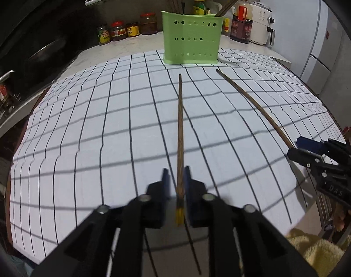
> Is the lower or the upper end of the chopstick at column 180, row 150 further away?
Upper
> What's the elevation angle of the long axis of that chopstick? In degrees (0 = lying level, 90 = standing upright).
0°
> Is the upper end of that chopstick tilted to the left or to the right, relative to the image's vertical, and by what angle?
0°
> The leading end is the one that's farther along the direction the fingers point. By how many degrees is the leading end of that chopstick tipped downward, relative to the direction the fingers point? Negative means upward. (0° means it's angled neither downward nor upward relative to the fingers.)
-40
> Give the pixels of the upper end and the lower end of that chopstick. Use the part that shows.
column 180, row 73 and column 179, row 226
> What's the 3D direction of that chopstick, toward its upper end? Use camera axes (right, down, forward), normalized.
[0.02, -0.81, 0.58]
